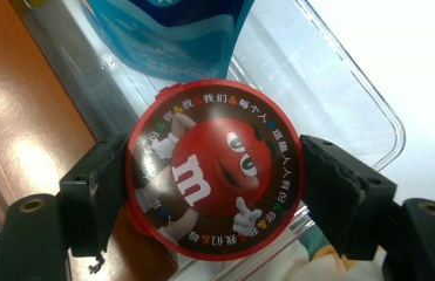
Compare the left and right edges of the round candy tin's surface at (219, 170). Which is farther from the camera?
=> the right edge
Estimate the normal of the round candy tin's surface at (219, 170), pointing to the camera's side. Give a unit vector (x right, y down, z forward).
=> [0.15, -0.08, -0.98]
